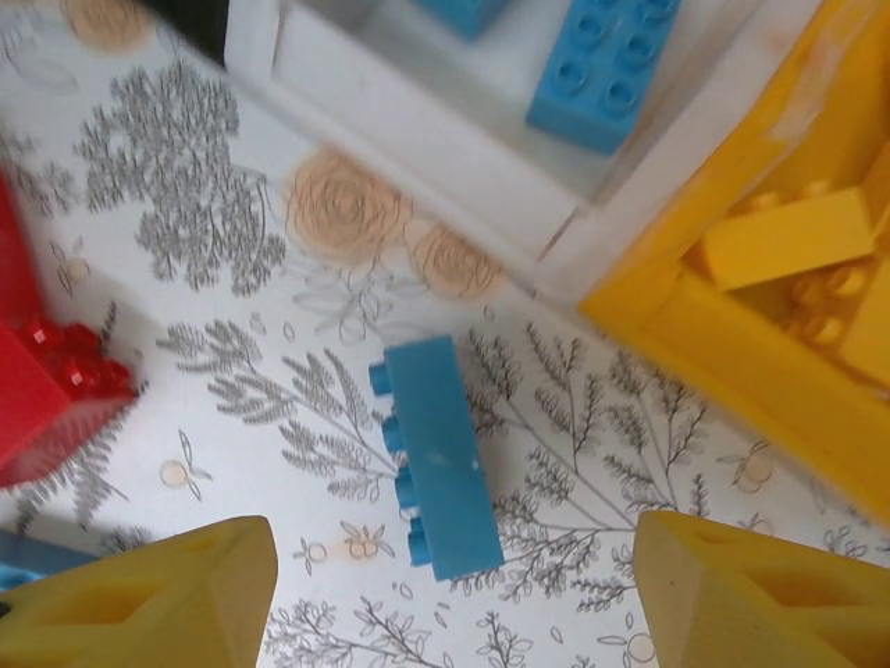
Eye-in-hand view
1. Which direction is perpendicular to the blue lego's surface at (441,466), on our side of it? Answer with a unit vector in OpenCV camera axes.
(0.05, -0.09, -0.99)
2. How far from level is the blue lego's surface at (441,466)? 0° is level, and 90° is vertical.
2°
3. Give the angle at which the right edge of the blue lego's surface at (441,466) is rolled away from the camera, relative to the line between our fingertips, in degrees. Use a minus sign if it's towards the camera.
4
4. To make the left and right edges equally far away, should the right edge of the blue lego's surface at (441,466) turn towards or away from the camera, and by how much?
turn it towards the camera by 3°
